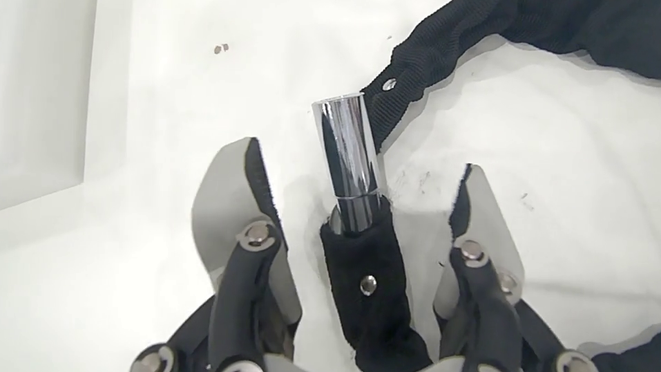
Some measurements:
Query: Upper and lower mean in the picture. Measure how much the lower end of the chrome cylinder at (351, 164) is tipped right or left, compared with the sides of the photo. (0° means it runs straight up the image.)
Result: 9 degrees right.
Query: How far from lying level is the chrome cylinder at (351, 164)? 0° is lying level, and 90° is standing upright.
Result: 20 degrees.
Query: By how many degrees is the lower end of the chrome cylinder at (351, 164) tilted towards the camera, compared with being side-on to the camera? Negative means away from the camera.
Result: -4
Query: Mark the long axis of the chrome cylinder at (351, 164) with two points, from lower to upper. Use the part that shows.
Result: (362, 232) and (341, 95)
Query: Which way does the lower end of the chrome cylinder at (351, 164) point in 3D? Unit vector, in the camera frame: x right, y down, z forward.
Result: [0.16, 0.98, 0.12]
